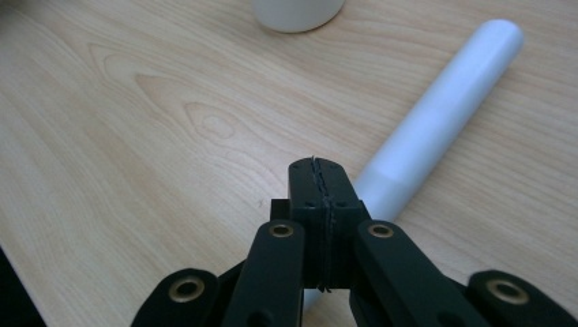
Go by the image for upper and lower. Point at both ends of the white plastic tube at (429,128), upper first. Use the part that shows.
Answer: (510,21) and (365,212)
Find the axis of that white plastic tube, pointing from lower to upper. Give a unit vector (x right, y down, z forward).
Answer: (0.64, -0.74, 0.20)
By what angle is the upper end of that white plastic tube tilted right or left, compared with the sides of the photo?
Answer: right by 37 degrees
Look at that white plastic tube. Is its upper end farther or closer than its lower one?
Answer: farther
